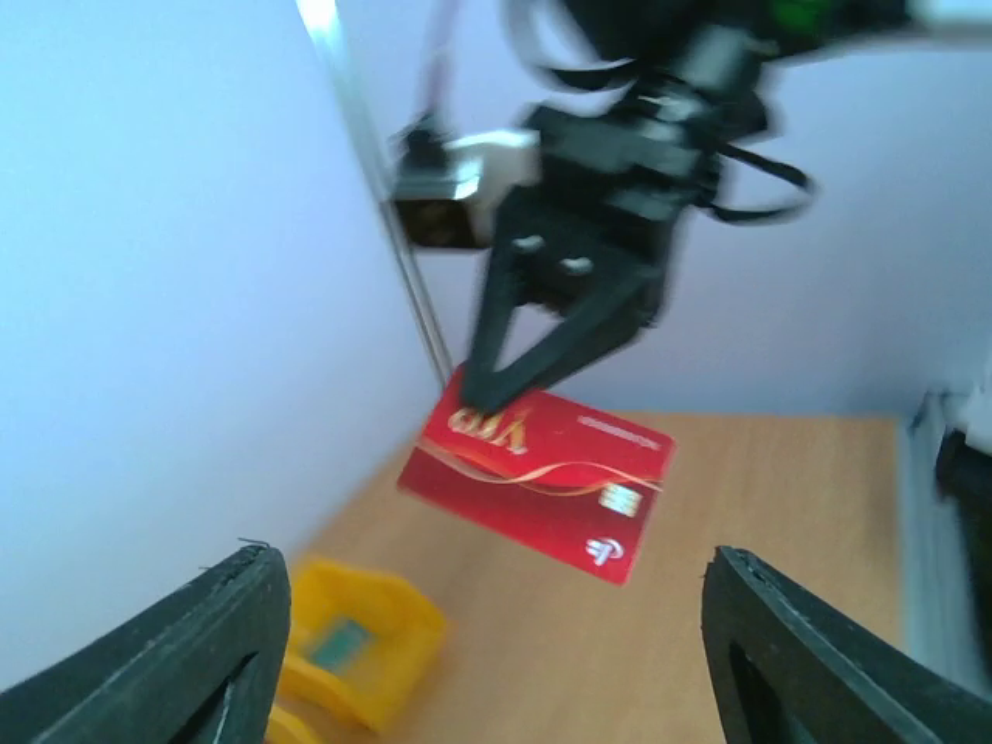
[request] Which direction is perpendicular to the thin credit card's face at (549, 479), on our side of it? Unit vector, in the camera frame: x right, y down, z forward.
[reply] [-0.13, -0.39, -0.91]
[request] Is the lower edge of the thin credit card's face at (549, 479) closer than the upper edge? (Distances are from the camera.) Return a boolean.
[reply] true
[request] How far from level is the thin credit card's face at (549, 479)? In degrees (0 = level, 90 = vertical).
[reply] 41°
